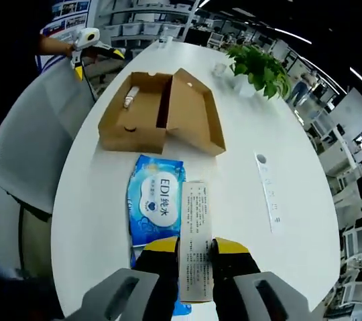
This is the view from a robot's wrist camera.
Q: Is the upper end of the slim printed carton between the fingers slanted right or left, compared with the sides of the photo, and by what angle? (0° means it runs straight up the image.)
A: 0°
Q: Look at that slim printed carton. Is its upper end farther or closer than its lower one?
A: farther
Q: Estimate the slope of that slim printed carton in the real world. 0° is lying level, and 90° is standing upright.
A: 9°
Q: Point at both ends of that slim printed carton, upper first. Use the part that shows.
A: (194, 181) and (195, 303)
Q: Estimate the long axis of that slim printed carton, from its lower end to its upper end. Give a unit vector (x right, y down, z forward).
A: [0.06, -0.74, 0.68]
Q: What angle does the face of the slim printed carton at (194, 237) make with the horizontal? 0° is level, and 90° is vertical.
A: 15°
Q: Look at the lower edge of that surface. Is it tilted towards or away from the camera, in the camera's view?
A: towards the camera
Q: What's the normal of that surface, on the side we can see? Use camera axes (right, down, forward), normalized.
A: [0.01, -0.68, -0.73]
